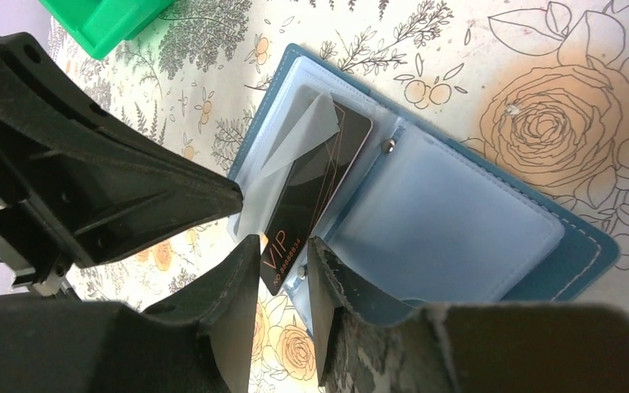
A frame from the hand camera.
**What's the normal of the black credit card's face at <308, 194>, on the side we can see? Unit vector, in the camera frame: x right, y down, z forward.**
(-0.57, -0.08, -0.81)

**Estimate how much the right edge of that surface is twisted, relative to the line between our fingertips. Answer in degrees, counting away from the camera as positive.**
-39

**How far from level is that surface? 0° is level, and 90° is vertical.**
4°

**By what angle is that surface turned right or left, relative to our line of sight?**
Left by 36°

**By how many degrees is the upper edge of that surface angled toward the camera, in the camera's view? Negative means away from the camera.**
-6

